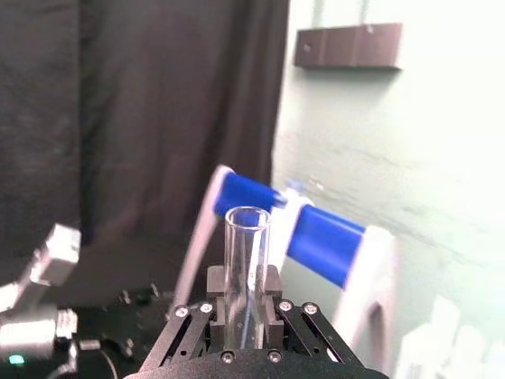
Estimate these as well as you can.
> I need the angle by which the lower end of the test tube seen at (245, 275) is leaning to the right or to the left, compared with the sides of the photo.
To the left by 3°.
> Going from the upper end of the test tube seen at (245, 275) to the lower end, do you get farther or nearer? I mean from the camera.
Farther.
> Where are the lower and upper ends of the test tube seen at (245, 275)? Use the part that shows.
(242, 351) and (249, 206)
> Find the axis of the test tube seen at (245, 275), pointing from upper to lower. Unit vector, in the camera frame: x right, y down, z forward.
(-0.05, 0.96, 0.27)
